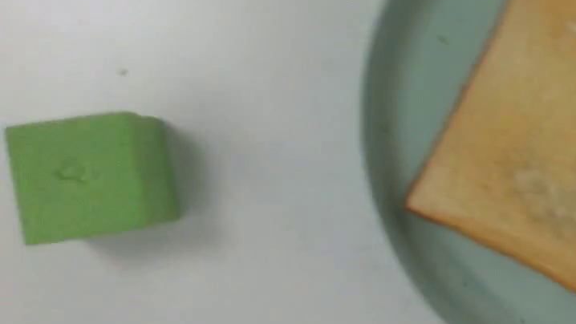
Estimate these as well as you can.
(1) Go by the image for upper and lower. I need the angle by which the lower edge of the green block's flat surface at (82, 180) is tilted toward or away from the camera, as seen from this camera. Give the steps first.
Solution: Normal (right, down, forward): (-0.14, -0.05, -0.99)
Result: toward by 2°
